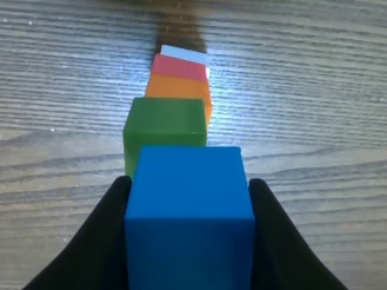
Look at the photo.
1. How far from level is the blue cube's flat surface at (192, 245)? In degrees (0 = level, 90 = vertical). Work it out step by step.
Normal (right, down, forward): (0.04, 0.43, -0.90)
Up: (0.02, 0.48, -0.88)
Result: 3°
